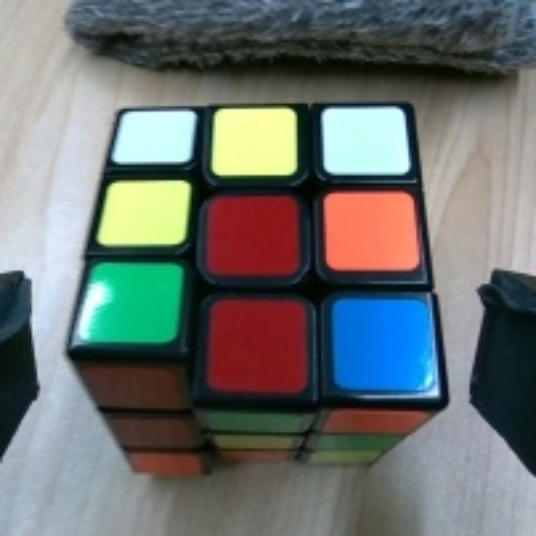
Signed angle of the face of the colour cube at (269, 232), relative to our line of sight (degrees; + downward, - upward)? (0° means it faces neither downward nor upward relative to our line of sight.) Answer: -34
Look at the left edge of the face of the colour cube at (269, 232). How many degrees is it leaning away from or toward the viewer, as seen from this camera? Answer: toward the viewer by 3 degrees
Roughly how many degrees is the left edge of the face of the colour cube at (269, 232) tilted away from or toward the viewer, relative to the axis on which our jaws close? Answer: away from the viewer by 2 degrees
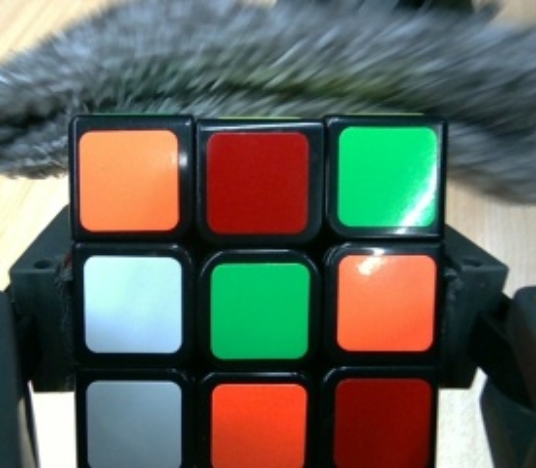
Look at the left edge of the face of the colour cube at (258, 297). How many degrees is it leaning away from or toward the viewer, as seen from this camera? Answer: toward the viewer by 6 degrees
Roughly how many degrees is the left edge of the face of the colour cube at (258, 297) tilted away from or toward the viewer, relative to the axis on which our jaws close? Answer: 0 degrees
